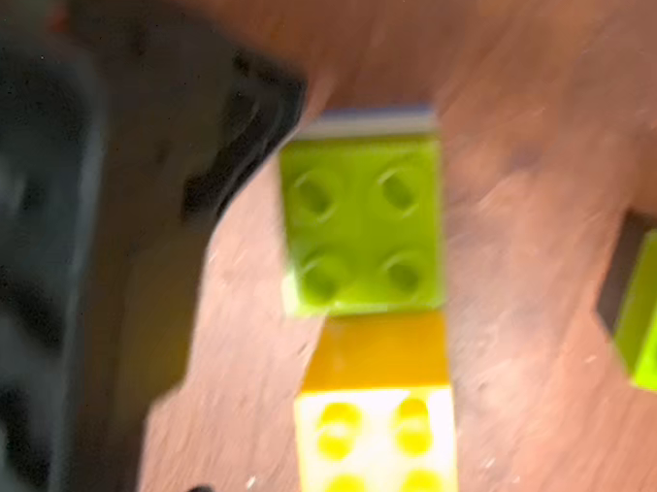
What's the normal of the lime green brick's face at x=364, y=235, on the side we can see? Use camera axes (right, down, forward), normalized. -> x=-0.15, y=0.29, z=-0.95
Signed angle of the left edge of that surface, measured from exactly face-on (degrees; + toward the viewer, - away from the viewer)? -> -6
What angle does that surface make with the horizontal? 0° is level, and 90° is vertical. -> 1 degree
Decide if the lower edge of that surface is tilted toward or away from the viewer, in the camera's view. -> Away from the viewer
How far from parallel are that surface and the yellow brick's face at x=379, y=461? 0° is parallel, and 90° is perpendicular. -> 1 degree
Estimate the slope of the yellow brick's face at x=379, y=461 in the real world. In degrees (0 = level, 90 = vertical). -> 1 degree
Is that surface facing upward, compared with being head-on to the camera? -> No
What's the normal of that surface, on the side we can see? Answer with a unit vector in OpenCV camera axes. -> x=-0.15, y=0.30, z=-0.94
